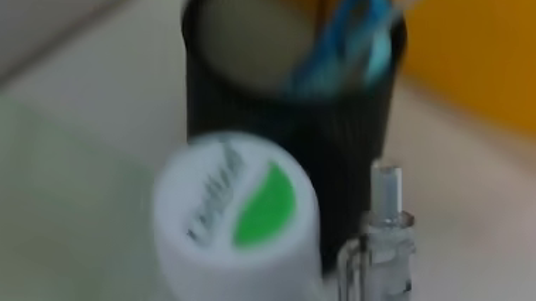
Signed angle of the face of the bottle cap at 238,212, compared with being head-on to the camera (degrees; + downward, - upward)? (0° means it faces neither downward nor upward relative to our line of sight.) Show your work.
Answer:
Normal (right, down, forward): (0.00, -0.75, -0.66)
Result: -45
